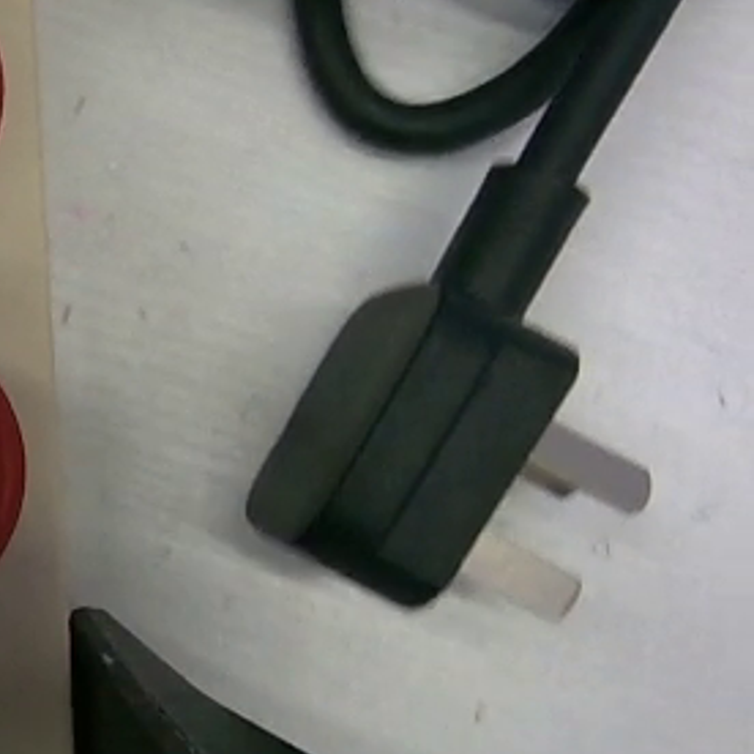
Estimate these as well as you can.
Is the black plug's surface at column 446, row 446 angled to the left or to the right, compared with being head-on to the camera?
right

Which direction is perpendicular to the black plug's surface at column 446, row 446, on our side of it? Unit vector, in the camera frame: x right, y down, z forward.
[0.30, -0.03, -0.95]

